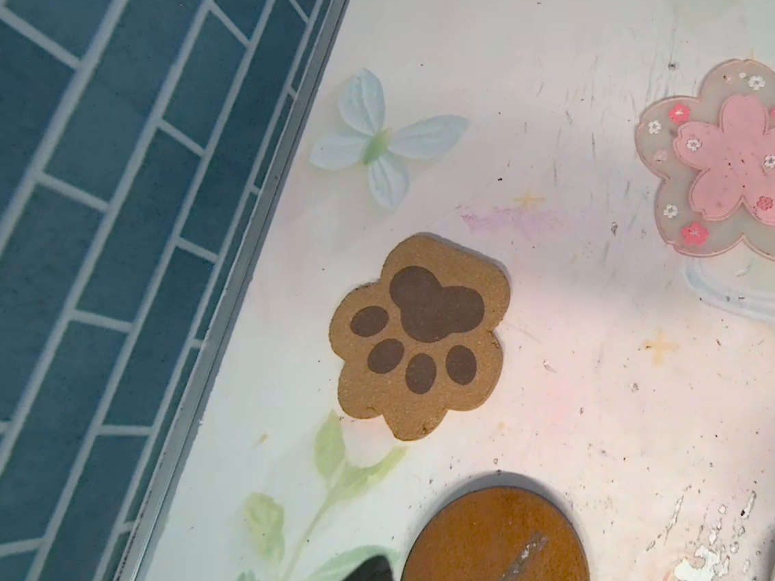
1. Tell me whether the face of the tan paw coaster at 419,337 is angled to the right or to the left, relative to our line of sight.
To the left
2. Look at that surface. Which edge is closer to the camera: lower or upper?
The lower edge
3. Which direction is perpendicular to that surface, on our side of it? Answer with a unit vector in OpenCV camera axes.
(-0.47, -0.25, -0.85)
